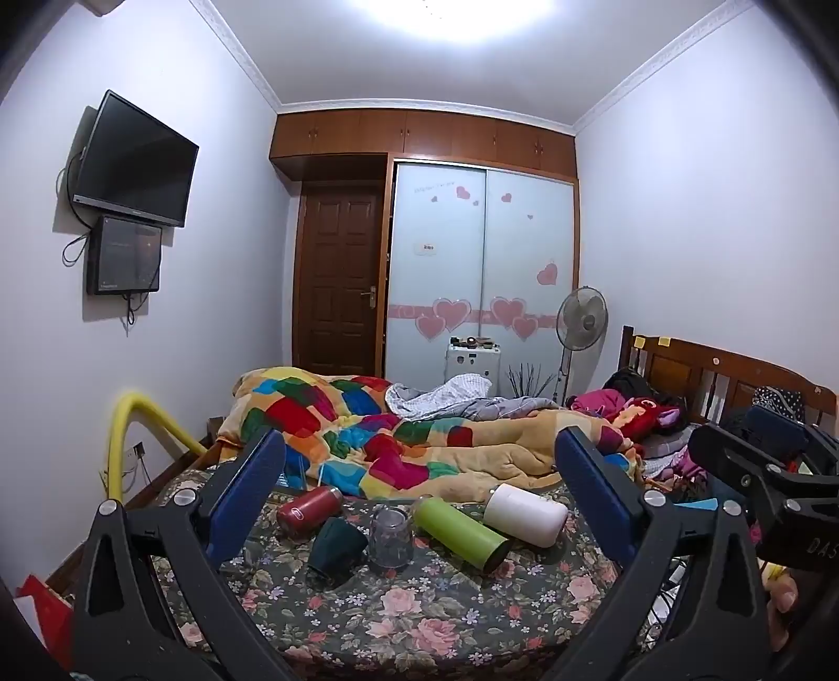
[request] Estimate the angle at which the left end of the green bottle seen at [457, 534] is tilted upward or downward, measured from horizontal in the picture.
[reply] 35 deg upward
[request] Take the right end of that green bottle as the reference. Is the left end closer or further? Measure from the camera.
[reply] further
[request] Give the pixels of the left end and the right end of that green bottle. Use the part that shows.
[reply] [415, 502] and [501, 563]
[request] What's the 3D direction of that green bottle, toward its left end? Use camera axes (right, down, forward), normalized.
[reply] x=-0.63, y=-0.17, z=0.76
